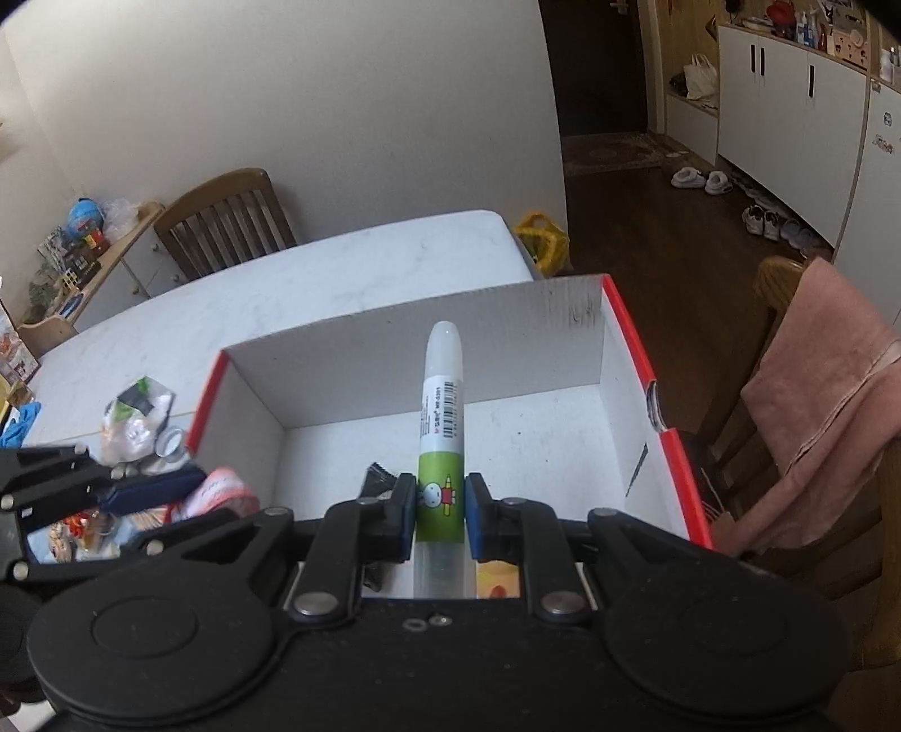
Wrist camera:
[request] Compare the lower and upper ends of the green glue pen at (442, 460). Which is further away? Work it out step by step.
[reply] Ends: upper (446, 321); lower (438, 598)
Axis, lower to upper (right, down, forward): [0.02, -0.81, 0.58]
Result: upper
